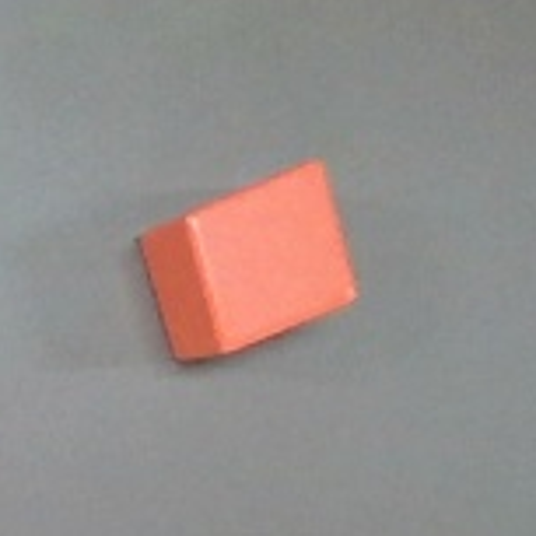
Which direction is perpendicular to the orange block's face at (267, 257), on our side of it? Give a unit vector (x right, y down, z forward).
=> x=0.50, y=-0.08, z=-0.86
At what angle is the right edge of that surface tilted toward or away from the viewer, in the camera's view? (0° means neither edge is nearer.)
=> 30 degrees away from the viewer.
